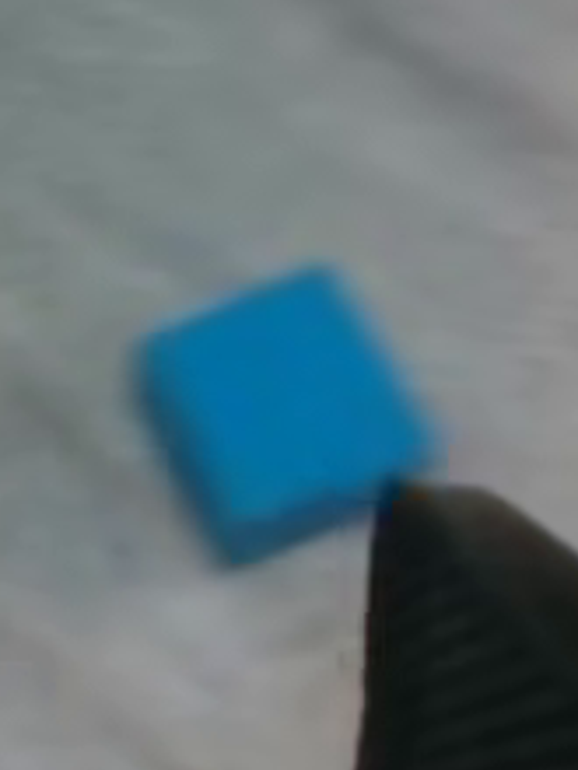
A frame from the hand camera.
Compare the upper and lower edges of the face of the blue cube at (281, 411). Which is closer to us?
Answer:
Lower
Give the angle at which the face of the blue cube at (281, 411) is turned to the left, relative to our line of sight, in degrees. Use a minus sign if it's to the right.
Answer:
-7
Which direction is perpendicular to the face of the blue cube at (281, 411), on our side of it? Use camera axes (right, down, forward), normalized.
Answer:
x=0.12, y=-0.29, z=-0.95
